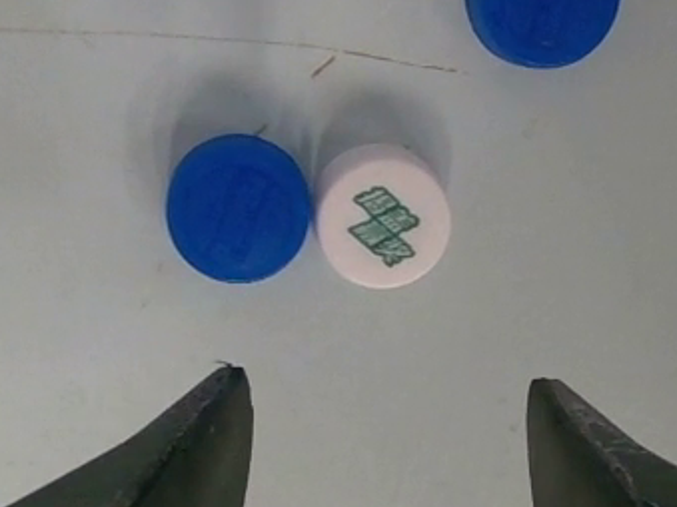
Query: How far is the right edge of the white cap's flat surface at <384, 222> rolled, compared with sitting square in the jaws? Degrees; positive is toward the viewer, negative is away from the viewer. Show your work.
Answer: Normal (right, down, forward): [0.05, 0.28, -0.96]
Line between the fingertips: [1.00, 0.00, -0.06]
Result: -6
